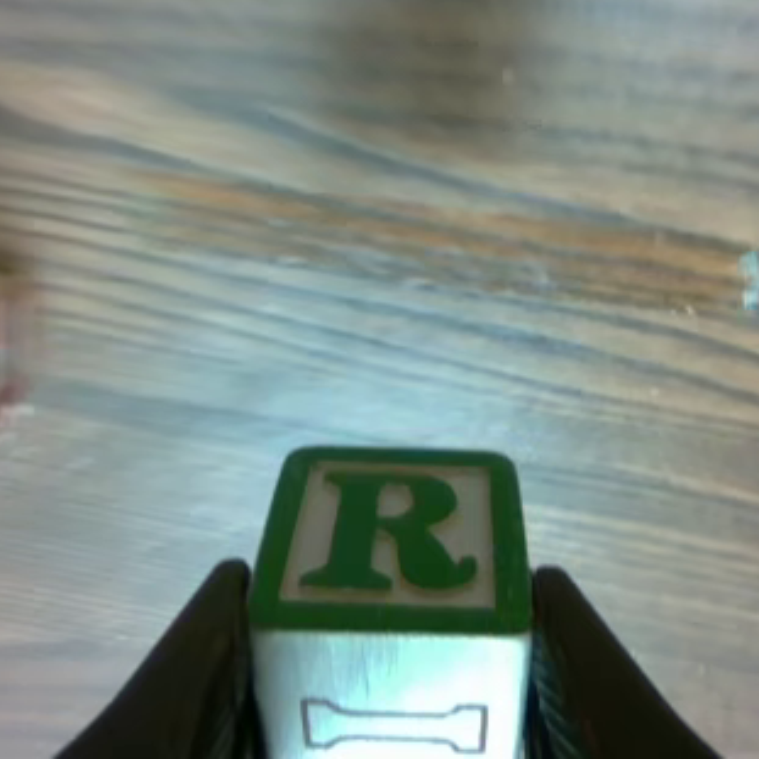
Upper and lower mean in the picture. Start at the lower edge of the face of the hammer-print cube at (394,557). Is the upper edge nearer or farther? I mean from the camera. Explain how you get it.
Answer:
Normal (right, down, forward): [-0.03, -0.83, -0.56]
Result: farther
